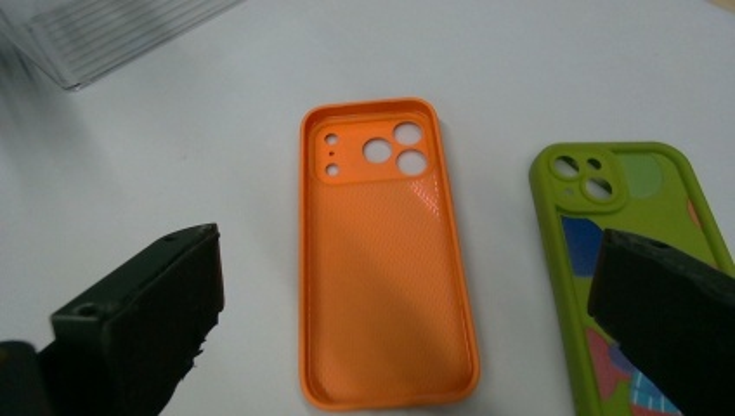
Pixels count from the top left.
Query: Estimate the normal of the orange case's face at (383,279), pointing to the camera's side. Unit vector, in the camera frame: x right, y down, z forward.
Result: [-0.08, -0.43, -0.90]
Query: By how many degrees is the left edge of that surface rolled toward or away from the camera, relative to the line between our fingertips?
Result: Away from the camera by 5 degrees
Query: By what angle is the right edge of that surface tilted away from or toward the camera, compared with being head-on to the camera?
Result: Toward the camera by 2 degrees
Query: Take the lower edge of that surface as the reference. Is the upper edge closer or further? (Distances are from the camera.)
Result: Further
